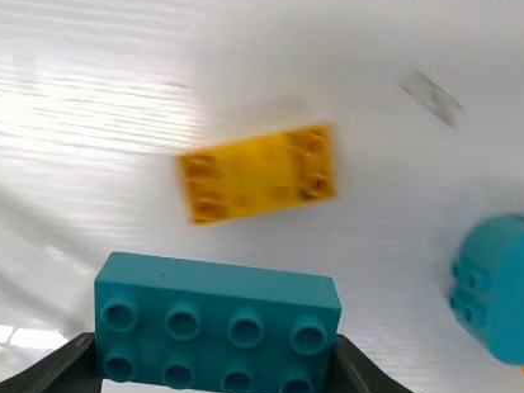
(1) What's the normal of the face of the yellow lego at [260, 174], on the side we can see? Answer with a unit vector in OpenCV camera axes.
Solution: (0.09, 0.12, -0.99)
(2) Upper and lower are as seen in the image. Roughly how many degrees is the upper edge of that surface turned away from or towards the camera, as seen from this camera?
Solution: 5° towards the camera
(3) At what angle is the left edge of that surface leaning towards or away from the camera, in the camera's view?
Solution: 5° towards the camera
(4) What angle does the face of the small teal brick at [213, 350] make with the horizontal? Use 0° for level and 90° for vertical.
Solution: 5°
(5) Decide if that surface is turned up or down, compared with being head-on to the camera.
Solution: down
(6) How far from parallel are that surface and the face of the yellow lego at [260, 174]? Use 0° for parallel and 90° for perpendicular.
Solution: 7°
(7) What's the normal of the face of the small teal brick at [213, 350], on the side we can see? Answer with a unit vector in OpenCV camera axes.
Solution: (0.02, 0.21, -0.98)
